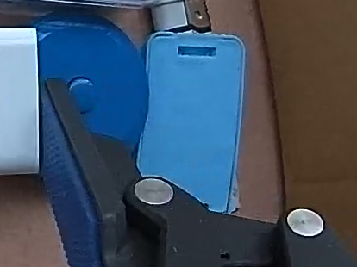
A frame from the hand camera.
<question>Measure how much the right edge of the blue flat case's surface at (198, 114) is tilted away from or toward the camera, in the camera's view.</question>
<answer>Away from the camera by 24 degrees</answer>
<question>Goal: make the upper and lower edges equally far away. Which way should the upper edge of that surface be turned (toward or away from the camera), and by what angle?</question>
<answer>Turn it away from the camera by 2 degrees</answer>
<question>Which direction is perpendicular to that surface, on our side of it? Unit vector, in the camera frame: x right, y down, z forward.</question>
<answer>x=0.38, y=0.06, z=-0.92</answer>
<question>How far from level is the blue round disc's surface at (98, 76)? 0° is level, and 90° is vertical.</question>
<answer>1 degree</answer>
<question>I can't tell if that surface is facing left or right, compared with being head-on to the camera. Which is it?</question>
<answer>Right</answer>
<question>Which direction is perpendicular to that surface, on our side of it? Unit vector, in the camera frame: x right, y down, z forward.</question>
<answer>x=0.65, y=-0.01, z=-0.76</answer>
